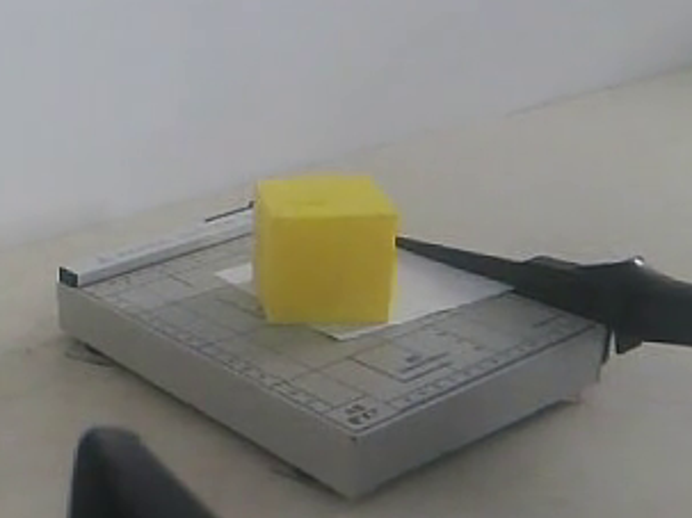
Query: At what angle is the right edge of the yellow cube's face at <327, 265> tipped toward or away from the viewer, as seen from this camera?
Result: 10° away from the viewer
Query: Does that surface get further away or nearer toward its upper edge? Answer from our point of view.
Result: Nearer
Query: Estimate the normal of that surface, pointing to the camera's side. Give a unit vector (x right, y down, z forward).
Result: x=0.17, y=0.39, z=-0.91
